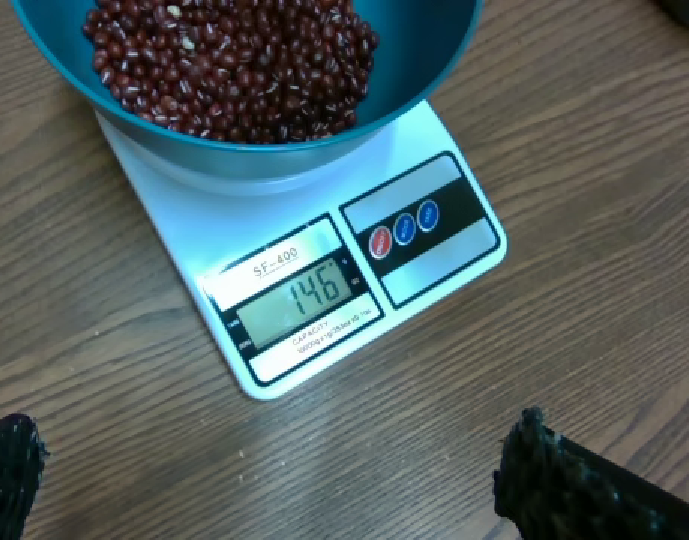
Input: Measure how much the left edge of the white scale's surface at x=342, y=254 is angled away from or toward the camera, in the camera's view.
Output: toward by 17 degrees
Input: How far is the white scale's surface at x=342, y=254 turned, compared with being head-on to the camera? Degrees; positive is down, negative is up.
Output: -10
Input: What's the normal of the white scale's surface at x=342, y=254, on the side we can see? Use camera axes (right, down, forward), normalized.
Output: (0.28, -0.13, -0.95)
